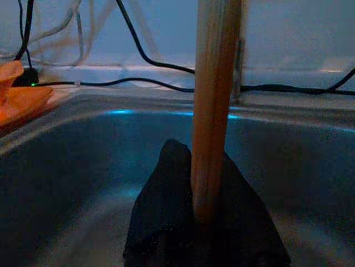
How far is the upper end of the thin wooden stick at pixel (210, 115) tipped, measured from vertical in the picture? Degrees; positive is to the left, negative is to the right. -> -4
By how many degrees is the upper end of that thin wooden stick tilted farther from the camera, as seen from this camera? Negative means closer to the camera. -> -7
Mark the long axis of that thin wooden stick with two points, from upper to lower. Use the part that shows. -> (218, 0) and (202, 222)
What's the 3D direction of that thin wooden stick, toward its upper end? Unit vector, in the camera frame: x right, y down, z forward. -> (0.05, -0.98, -0.18)
